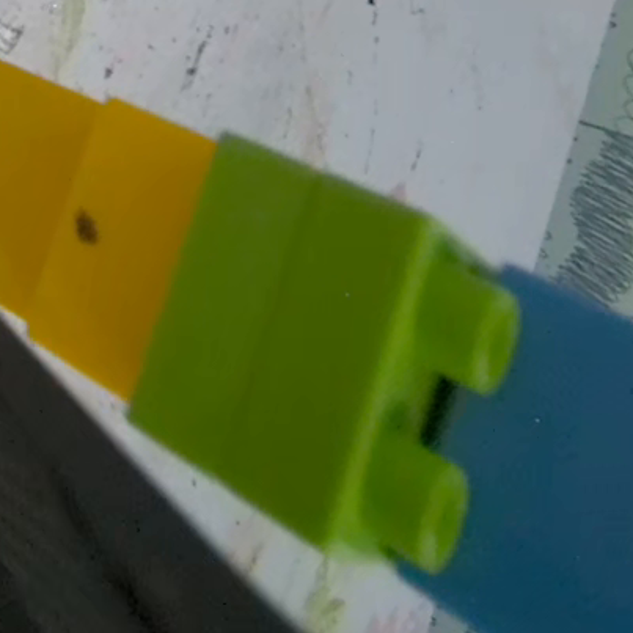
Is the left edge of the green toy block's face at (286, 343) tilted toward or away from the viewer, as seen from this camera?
Away.
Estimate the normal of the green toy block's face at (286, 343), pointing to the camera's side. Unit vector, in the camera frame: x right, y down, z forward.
(-0.34, -0.12, -0.93)
